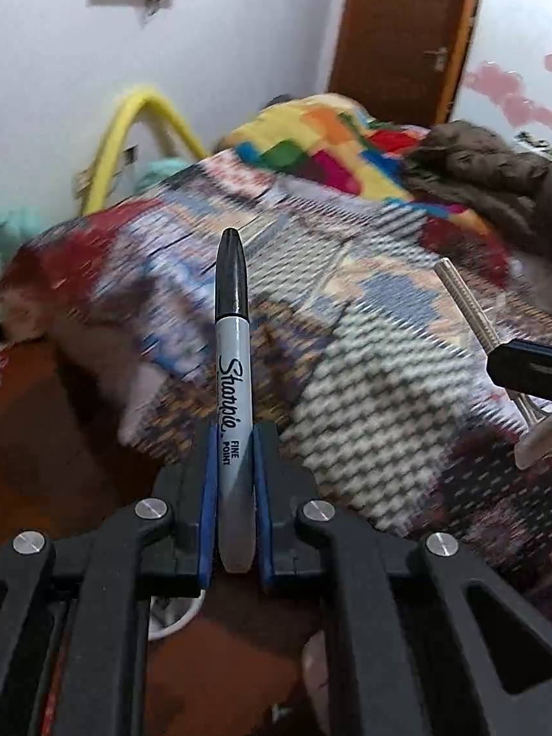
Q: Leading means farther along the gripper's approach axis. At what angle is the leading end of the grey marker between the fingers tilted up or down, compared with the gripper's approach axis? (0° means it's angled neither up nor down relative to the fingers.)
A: 43 degrees up
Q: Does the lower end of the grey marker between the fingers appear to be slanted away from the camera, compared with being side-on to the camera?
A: no
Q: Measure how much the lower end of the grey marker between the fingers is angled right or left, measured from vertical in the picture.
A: 1 degree right
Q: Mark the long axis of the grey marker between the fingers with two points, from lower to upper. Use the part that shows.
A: (236, 572) and (233, 228)
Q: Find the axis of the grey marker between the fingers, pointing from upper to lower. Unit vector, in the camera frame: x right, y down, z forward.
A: x=0.06, y=0.89, z=-0.45
